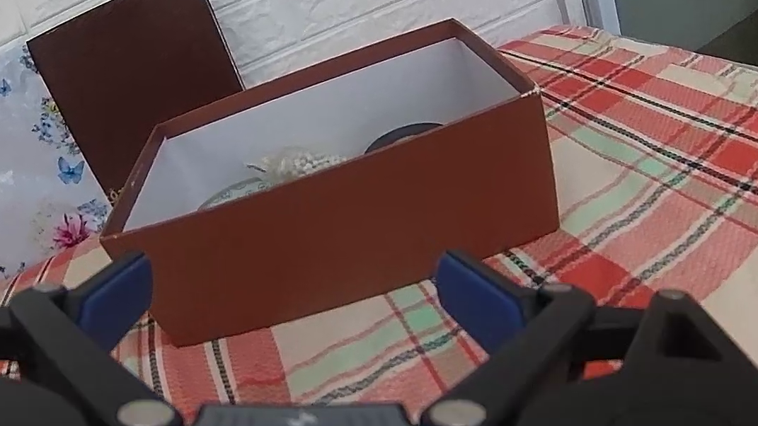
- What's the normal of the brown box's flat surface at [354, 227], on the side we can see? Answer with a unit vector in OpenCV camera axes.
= x=0.16, y=0.58, z=-0.80
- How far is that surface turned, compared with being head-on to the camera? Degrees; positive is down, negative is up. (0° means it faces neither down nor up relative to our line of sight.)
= 37
